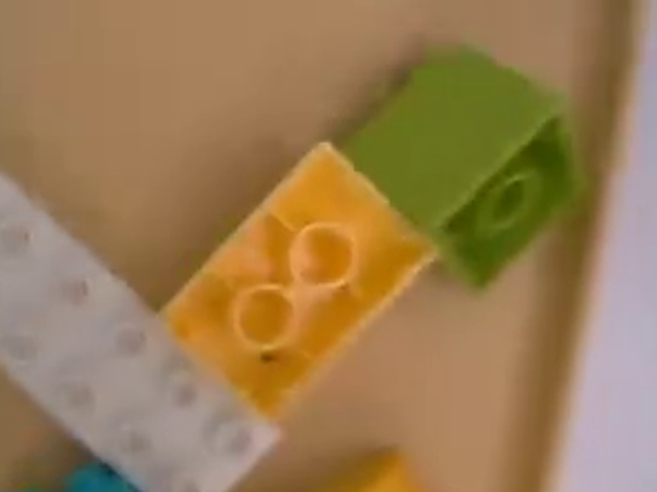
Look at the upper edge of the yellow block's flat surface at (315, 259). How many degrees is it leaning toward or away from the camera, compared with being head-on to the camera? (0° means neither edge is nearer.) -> 4° toward.
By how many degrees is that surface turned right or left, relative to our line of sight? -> 2° left.
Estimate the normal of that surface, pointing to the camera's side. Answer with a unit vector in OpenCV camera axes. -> x=-0.03, y=0.05, z=-1.00
